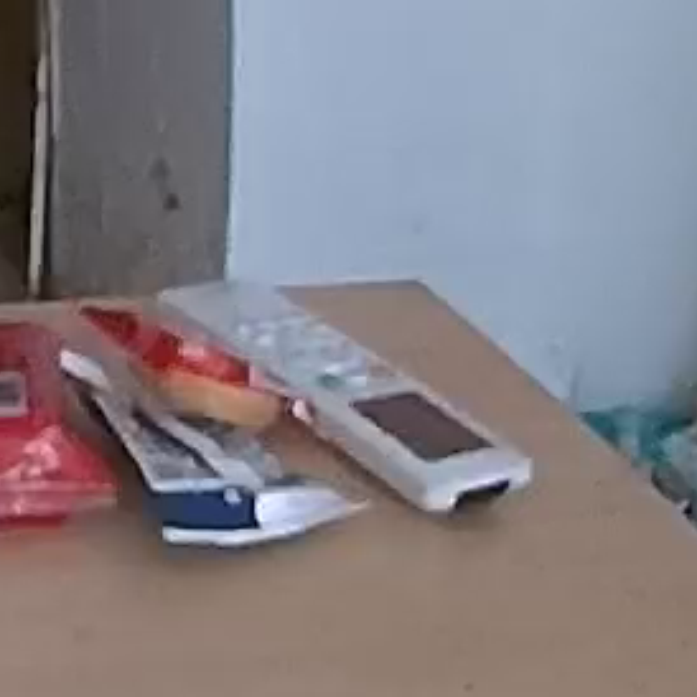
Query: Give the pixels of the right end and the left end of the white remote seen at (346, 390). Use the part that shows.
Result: (509, 512) and (177, 271)
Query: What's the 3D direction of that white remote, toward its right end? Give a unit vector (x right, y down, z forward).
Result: x=0.59, y=0.37, z=-0.72
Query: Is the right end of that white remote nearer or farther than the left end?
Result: Nearer.
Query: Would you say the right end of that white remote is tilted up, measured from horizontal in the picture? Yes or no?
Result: No.
